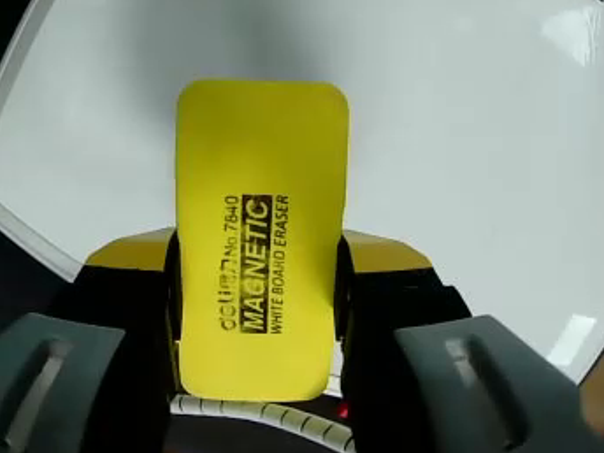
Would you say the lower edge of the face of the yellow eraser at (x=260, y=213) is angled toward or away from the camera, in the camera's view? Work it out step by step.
Normal (right, down, forward): [0.19, 0.18, -0.97]
Result: Away from the camera
